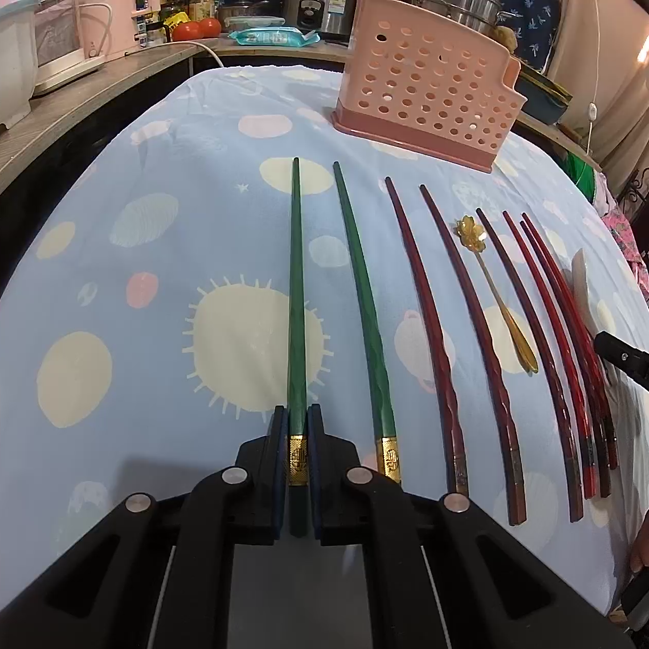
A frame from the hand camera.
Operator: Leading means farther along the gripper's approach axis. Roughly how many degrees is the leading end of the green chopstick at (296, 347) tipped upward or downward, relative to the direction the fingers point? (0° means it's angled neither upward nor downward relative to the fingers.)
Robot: Up by 44 degrees.
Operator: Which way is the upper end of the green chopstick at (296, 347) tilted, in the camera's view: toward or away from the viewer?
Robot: Away.
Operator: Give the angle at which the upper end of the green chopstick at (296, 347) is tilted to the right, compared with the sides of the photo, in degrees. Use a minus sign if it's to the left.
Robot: 0
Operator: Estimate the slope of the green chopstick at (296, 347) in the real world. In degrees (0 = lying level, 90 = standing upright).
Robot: 2 degrees.
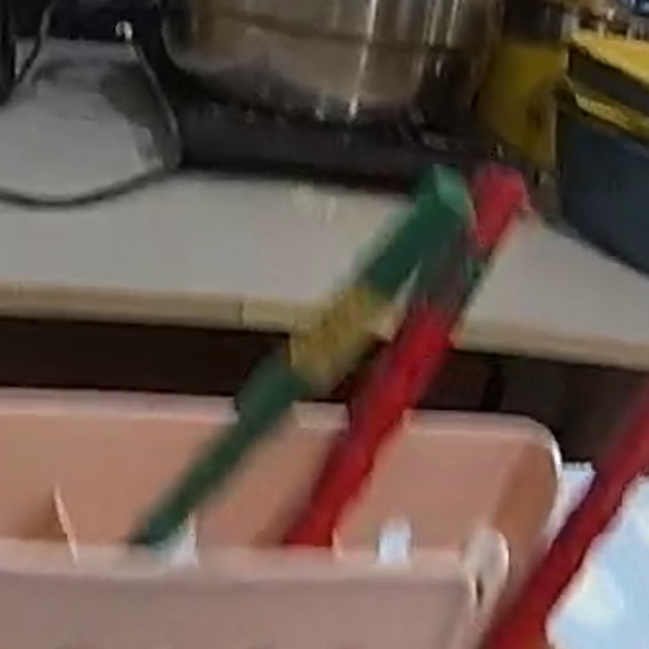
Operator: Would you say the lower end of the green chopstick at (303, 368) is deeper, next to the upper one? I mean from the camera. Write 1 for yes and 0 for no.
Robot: 1
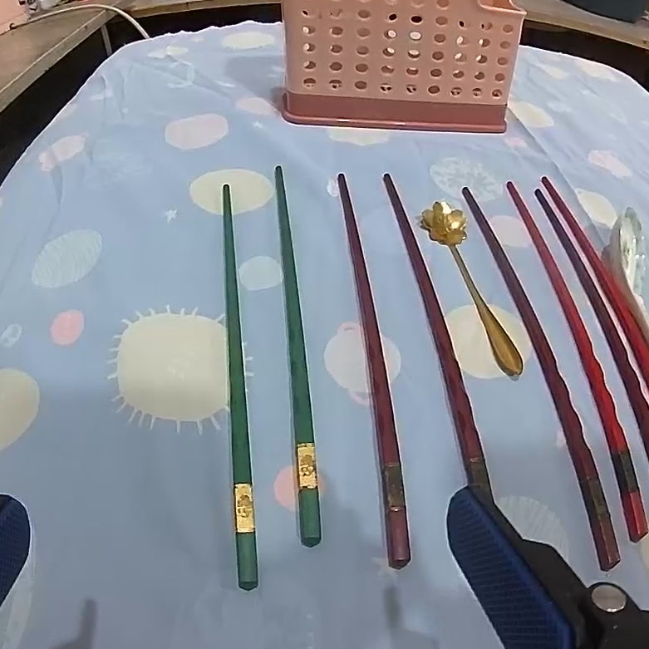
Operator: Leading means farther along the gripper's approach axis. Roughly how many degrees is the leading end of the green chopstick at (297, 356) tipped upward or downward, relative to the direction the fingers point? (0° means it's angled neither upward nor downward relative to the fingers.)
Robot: Up by 35 degrees.
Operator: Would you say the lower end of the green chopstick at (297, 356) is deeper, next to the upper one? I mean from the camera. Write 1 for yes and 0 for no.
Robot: 0
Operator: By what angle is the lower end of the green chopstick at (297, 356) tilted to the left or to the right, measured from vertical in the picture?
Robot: Right by 5 degrees.
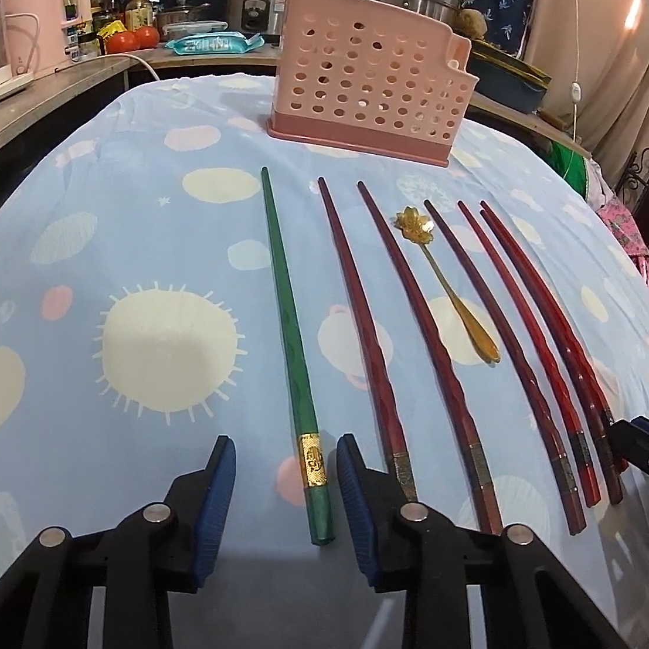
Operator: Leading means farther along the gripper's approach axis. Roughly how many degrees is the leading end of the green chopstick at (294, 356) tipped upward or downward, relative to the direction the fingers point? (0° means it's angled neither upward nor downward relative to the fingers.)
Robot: Up by 40 degrees.
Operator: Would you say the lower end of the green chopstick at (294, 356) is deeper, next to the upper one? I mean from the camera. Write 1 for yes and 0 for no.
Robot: 0
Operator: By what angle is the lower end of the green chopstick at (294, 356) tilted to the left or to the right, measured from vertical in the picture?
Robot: Right by 9 degrees.
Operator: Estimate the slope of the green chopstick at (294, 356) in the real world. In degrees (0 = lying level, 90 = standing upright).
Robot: 0 degrees.
